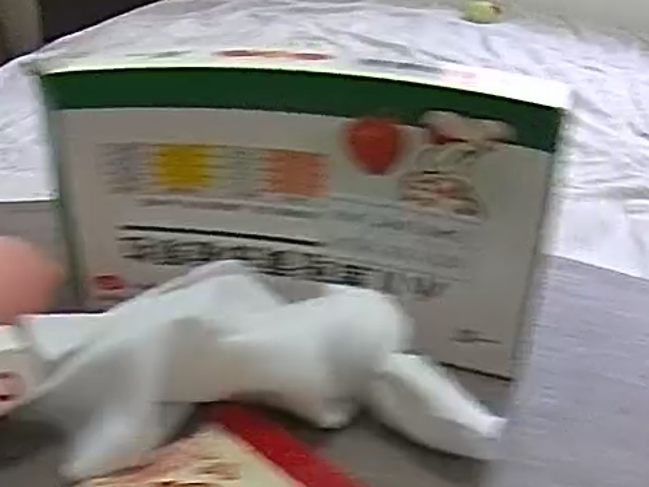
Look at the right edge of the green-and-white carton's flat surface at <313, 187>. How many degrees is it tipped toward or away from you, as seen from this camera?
Toward by 16°.
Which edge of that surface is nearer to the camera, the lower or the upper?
Upper.
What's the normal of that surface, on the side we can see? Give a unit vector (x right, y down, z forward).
x=-0.25, y=0.39, z=-0.89
